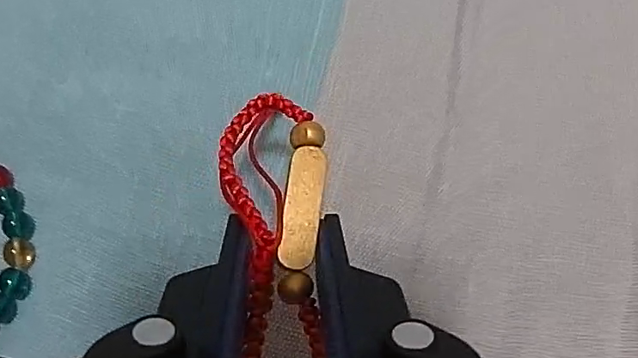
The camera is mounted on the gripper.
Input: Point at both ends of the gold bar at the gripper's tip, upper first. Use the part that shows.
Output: 311,146 and 294,270
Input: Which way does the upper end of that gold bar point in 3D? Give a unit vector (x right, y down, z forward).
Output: [0.11, -0.94, 0.34]
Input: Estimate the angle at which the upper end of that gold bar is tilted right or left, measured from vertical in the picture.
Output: Right by 8°
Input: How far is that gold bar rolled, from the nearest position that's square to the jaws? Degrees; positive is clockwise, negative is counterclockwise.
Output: 10
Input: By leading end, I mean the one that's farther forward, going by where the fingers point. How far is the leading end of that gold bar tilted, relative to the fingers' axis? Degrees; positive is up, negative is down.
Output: 47
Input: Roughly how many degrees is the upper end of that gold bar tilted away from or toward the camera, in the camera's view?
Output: Away from the camera by 16°
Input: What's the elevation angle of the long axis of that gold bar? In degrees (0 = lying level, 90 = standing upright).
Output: 3°
